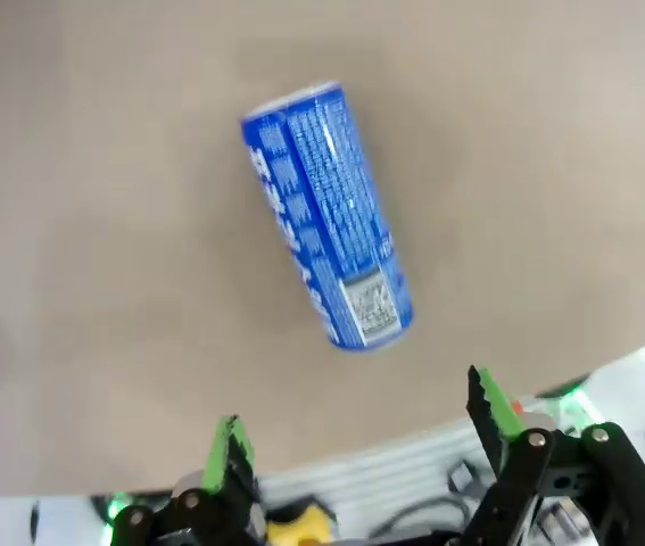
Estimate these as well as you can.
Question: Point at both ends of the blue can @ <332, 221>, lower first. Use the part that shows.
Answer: <376, 347> and <289, 94>

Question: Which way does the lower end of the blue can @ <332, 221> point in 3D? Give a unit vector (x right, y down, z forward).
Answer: x=0.32, y=0.84, z=0.43

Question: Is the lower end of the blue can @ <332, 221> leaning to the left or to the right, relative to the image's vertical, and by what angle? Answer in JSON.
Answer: {"direction": "right", "degrees": 19}

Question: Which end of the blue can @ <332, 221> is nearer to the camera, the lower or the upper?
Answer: upper

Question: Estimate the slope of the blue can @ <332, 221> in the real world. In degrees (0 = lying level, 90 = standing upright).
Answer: 1°

